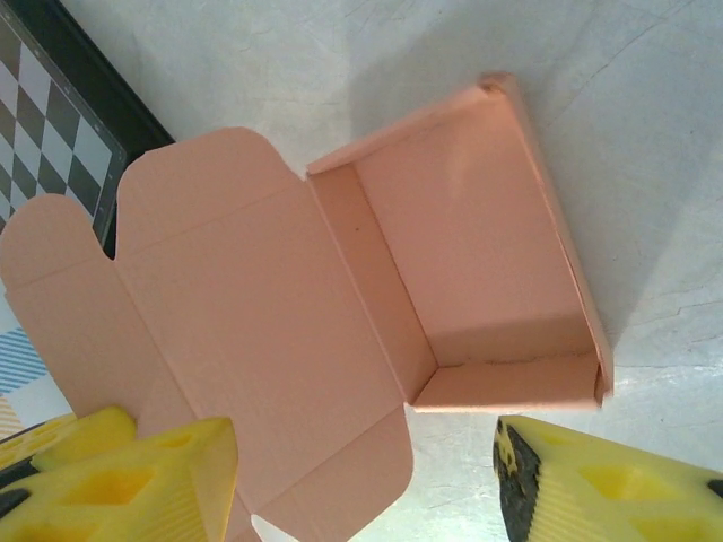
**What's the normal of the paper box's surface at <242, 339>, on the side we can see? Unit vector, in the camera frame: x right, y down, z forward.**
x=0.53, y=-0.06, z=-0.85

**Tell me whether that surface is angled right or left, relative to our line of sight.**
right

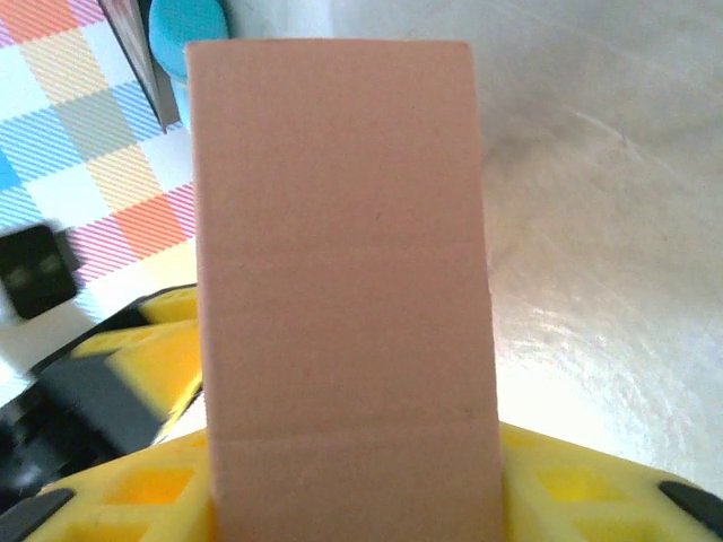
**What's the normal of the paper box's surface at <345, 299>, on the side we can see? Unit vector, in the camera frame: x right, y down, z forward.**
x=0.09, y=-0.02, z=-1.00

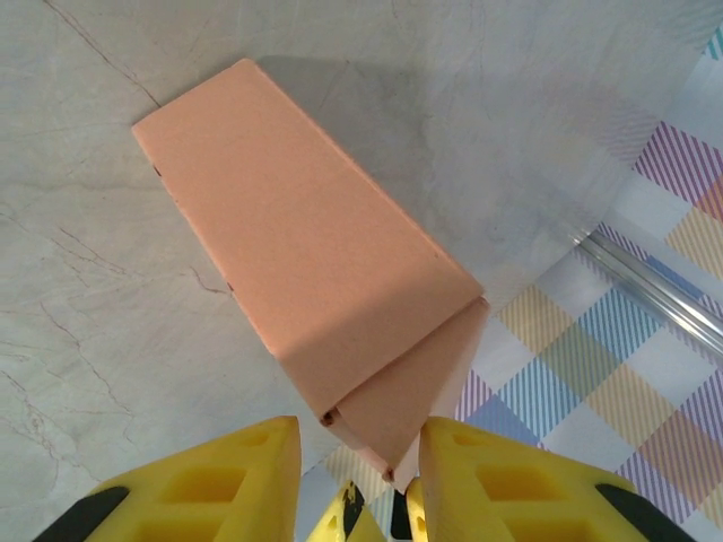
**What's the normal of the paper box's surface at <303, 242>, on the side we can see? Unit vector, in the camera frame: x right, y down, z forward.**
x=-0.12, y=-0.42, z=-0.90

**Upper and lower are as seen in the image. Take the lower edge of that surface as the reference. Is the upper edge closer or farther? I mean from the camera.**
farther

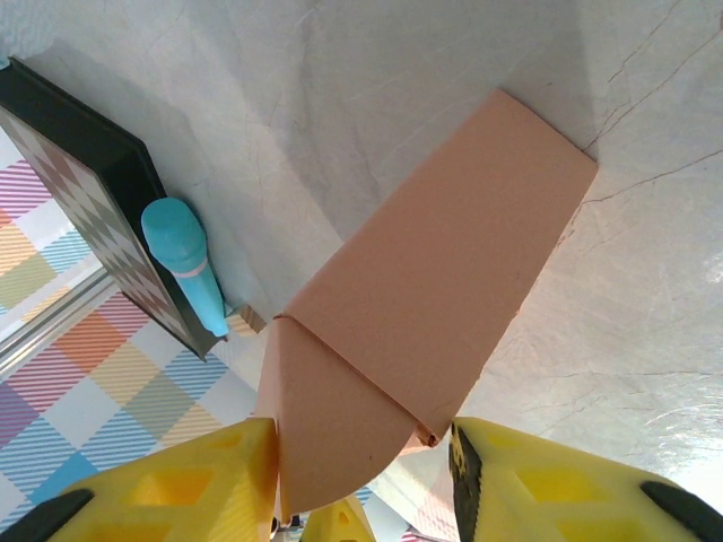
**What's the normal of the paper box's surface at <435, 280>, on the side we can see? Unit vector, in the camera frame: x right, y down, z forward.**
x=0.24, y=-0.39, z=-0.89

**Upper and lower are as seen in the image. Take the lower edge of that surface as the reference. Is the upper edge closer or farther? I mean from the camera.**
farther

